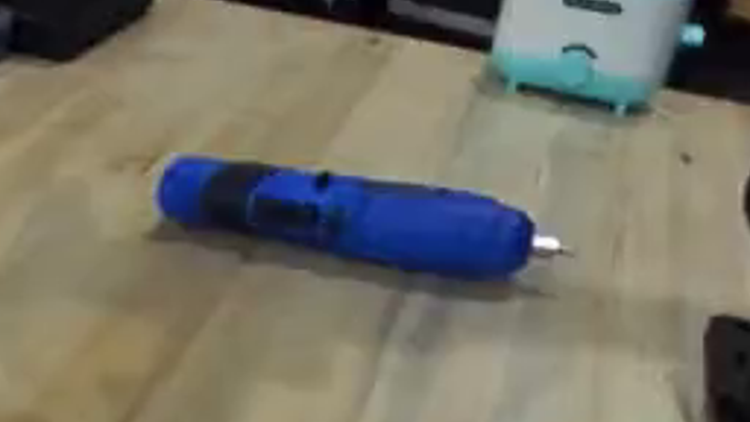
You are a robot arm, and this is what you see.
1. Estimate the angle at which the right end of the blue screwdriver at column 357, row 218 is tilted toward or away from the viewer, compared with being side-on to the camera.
toward by 5 degrees
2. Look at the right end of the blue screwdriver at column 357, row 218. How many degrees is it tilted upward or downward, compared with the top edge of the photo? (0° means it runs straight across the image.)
down by 11 degrees
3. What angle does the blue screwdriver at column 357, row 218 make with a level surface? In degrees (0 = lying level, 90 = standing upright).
1 degree
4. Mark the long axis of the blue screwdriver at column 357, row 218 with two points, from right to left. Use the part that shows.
column 559, row 256 and column 160, row 180
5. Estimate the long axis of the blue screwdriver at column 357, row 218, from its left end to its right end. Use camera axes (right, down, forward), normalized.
[0.98, 0.19, -0.08]
